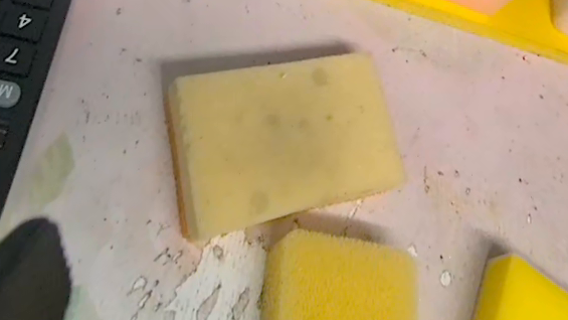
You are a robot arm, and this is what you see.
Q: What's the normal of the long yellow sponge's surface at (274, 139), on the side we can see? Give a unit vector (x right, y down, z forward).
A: [0.34, -0.25, -0.90]
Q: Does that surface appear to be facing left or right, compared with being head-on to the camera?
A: right
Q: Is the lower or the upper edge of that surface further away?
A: upper
